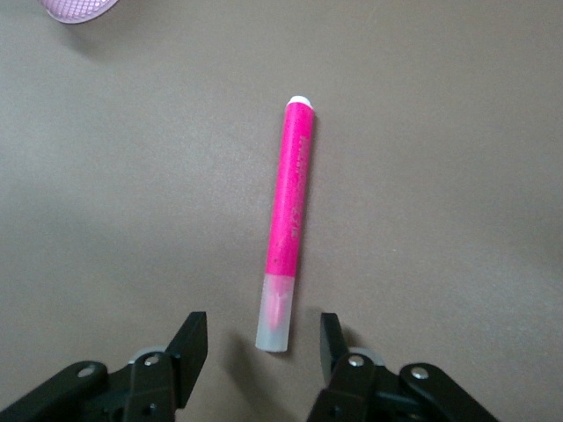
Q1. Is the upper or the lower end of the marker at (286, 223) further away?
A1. upper

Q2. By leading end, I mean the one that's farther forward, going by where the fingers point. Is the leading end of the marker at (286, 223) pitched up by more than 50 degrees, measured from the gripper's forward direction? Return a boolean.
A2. true

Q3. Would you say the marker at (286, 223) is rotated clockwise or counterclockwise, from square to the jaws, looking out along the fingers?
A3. clockwise

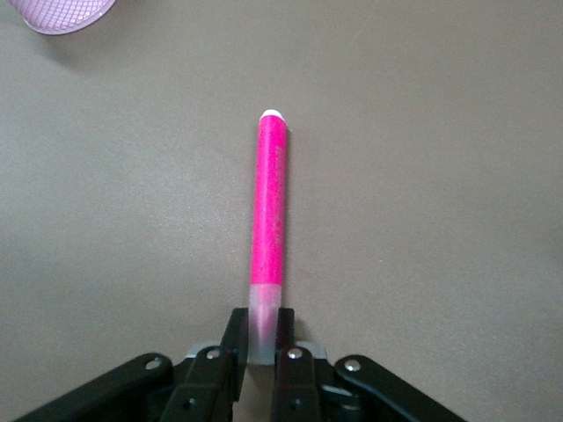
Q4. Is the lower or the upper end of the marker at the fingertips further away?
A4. upper

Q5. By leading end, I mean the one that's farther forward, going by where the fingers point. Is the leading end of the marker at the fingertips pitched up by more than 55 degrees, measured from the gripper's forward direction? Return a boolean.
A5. true

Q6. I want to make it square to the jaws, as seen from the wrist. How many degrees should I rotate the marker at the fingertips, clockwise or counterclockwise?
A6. turn it counterclockwise by 3 degrees

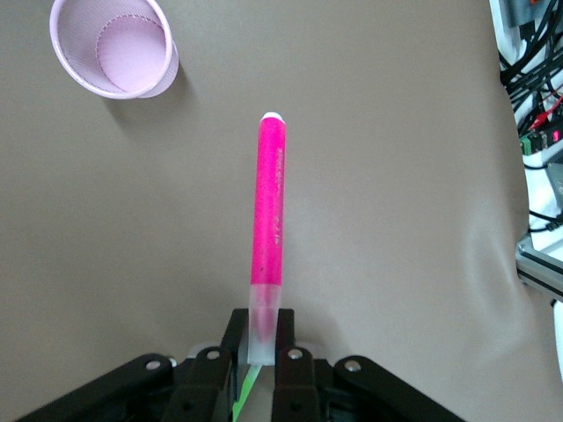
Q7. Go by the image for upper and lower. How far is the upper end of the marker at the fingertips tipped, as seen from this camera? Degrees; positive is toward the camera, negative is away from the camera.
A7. -6

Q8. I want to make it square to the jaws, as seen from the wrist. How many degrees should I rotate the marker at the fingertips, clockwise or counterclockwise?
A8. turn it counterclockwise by 3 degrees

